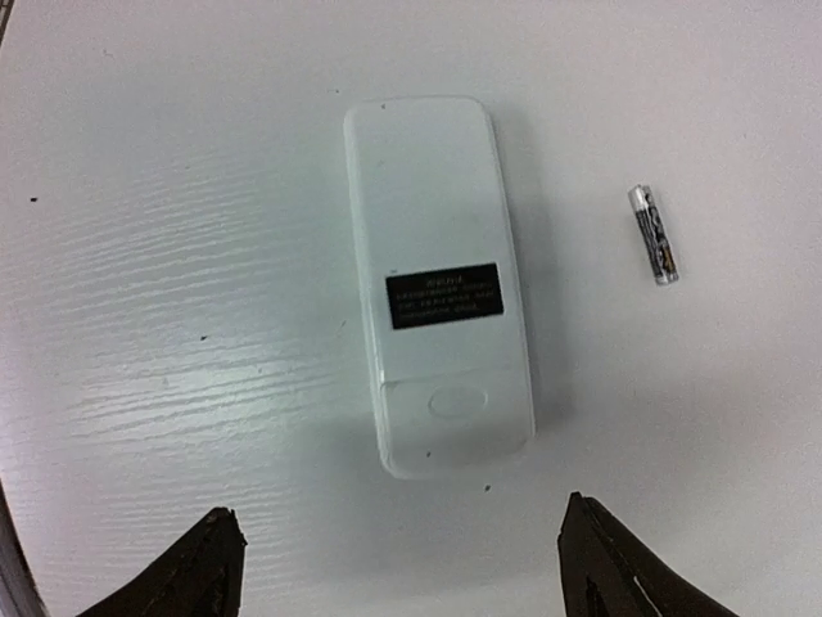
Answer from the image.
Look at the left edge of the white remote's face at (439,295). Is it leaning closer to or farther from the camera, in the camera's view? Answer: closer
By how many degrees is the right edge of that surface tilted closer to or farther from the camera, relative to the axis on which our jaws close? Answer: farther by 6 degrees
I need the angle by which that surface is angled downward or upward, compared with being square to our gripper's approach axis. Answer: up by 30 degrees
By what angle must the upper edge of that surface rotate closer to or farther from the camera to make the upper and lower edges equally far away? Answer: turn it closer to the camera by 5 degrees
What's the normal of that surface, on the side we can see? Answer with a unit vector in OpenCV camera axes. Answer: x=0.12, y=-0.06, z=-0.99
